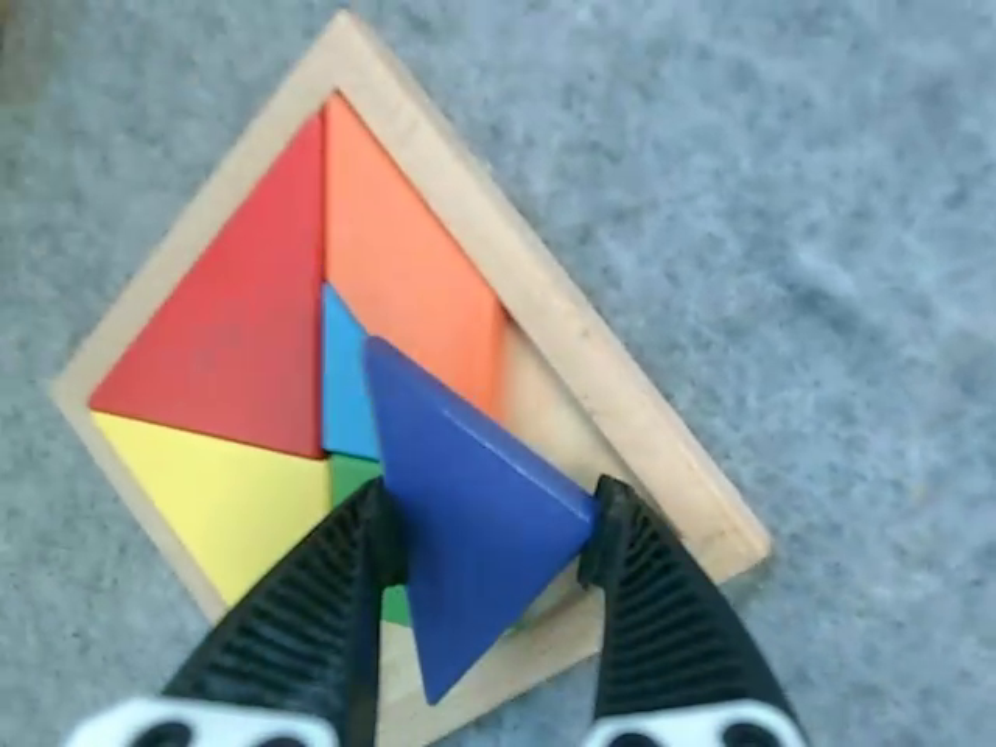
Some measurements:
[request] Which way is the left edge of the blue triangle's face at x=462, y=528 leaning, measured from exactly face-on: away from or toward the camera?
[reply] Away from the camera.
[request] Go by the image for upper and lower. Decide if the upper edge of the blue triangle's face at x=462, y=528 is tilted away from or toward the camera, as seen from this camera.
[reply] Toward the camera.
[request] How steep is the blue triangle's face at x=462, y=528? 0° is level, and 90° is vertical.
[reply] 2 deg.
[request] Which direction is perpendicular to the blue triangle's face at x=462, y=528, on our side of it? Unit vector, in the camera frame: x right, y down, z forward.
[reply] x=-0.40, y=0.25, z=-0.88
